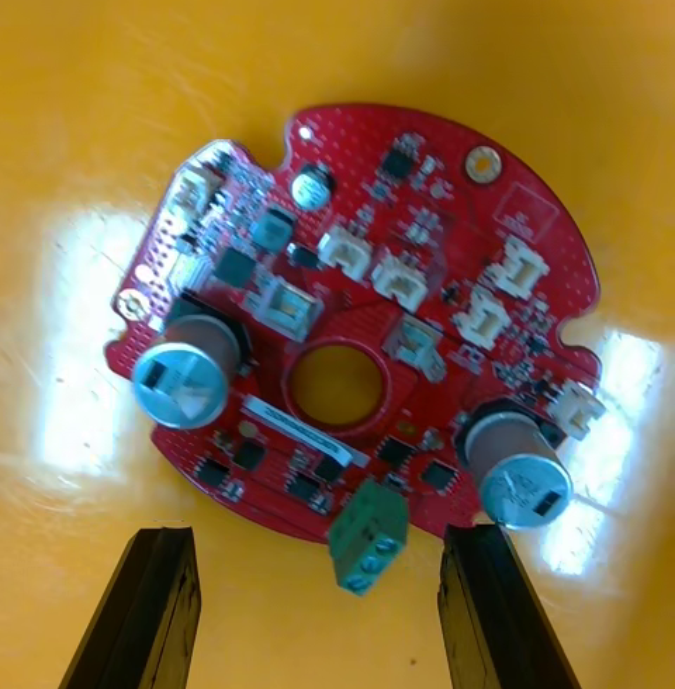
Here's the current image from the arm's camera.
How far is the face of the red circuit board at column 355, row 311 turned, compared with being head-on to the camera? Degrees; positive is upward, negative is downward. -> -20
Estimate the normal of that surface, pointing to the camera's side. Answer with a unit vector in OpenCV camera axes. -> x=-0.01, y=0.40, z=-0.91
